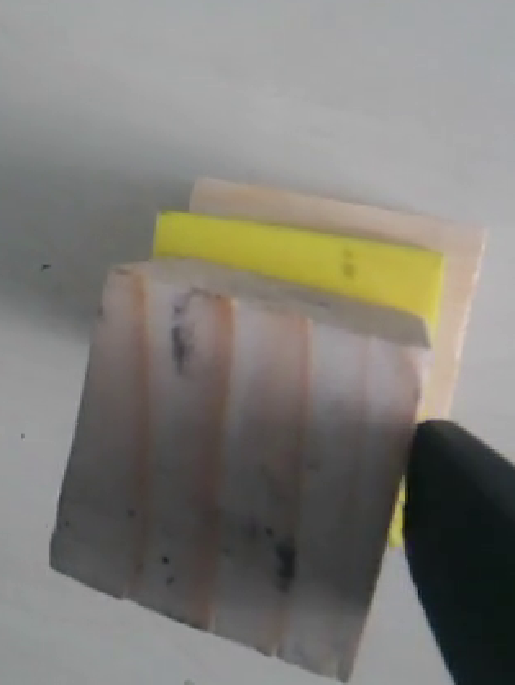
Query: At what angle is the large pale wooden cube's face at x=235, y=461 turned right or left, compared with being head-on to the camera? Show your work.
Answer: Normal (right, down, forward): x=-0.16, y=0.09, z=-0.98
Result: 11 degrees left.
